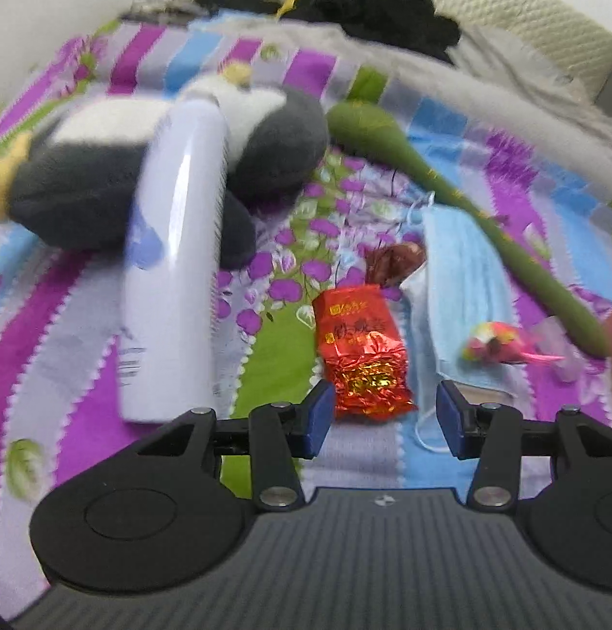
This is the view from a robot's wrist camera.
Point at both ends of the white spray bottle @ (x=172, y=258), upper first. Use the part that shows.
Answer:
(x=199, y=96) and (x=174, y=424)
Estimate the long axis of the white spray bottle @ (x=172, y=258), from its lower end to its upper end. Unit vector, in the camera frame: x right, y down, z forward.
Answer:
[-0.08, -0.97, 0.23]
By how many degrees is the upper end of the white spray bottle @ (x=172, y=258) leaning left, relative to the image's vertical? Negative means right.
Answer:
-4
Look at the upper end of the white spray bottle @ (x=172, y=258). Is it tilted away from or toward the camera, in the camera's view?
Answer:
Away.
